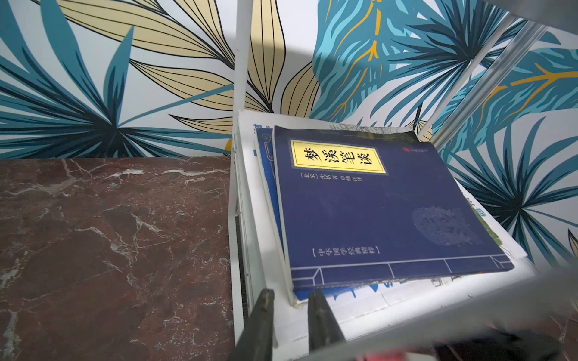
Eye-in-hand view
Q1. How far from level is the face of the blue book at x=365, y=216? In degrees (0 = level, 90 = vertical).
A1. 5 degrees.

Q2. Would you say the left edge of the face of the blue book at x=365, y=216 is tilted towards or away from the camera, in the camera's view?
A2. Towards.

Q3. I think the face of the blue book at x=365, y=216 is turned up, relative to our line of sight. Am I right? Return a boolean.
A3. True

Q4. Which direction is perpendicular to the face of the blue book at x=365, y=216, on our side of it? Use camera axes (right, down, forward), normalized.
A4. [0.23, -0.61, -0.76]

